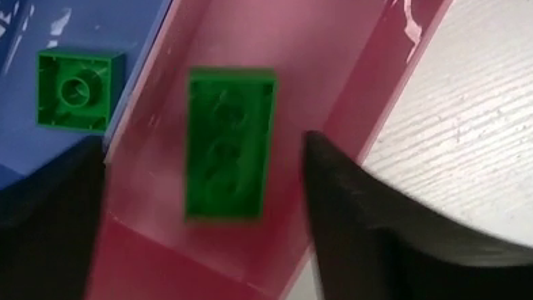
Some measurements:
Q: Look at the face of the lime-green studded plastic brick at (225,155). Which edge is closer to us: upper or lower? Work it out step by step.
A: Normal (right, down, forward): [0.04, 0.31, -0.95]
Result: upper
